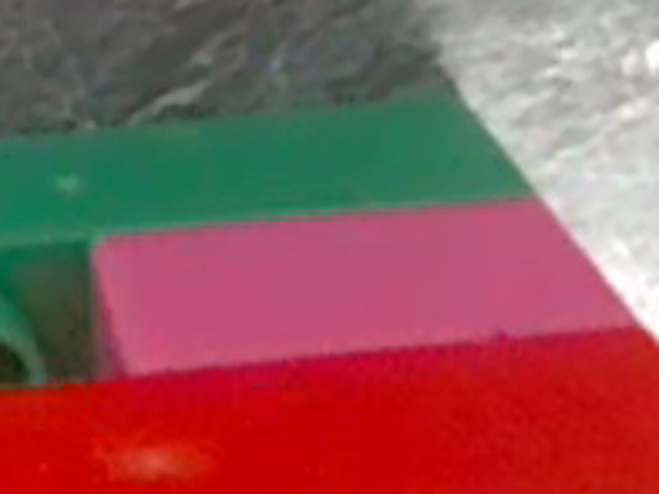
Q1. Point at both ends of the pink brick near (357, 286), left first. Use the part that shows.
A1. (95, 309) and (628, 261)

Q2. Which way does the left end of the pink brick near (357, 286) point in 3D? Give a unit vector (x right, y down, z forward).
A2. x=-0.98, y=0.09, z=-0.17

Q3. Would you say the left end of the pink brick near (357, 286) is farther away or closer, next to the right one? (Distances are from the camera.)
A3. closer

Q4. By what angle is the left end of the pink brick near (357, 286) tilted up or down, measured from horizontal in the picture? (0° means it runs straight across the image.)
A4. down by 5 degrees

